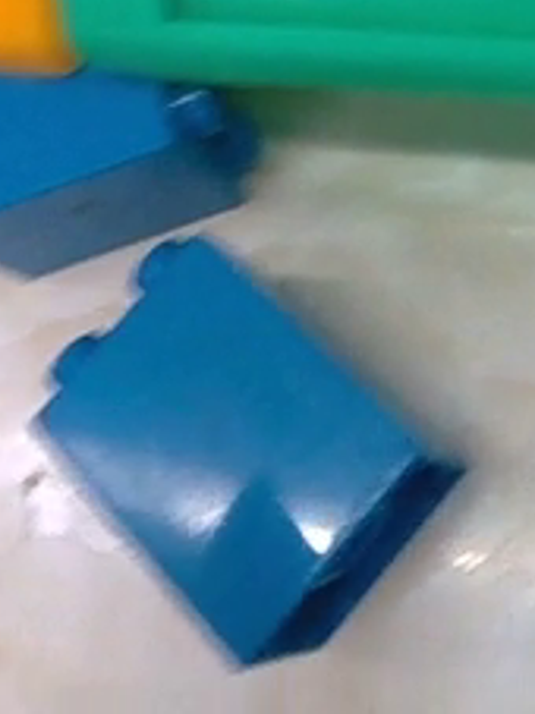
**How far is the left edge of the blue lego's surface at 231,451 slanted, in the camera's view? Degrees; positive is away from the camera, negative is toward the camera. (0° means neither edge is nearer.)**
17

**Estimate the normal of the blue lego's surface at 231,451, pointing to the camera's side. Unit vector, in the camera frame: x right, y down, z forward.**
(-0.27, -0.12, -0.96)

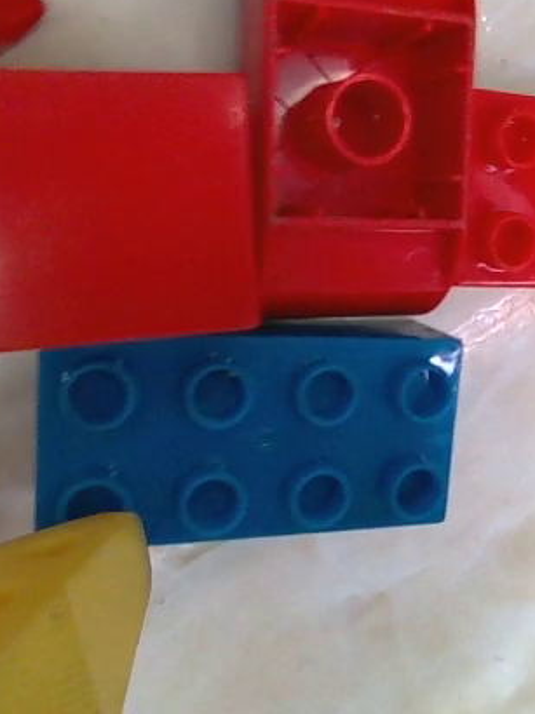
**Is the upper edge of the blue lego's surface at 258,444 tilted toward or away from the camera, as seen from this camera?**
Toward

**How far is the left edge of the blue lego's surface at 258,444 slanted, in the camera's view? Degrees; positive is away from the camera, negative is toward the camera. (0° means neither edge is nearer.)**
-13

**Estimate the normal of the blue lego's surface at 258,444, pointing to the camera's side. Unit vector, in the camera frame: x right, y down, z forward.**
(0.22, 0.19, -0.96)

